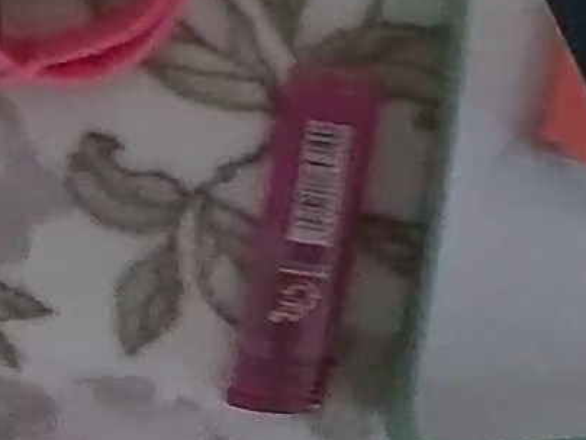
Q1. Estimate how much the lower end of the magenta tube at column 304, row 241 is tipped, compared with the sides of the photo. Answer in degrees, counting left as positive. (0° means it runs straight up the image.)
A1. 8

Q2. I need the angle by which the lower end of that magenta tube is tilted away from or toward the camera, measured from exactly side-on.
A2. 13 degrees away from the camera.

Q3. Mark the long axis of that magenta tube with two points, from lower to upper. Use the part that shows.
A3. column 277, row 414 and column 327, row 64

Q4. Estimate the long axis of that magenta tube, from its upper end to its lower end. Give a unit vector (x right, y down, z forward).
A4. (-0.11, 0.97, 0.19)

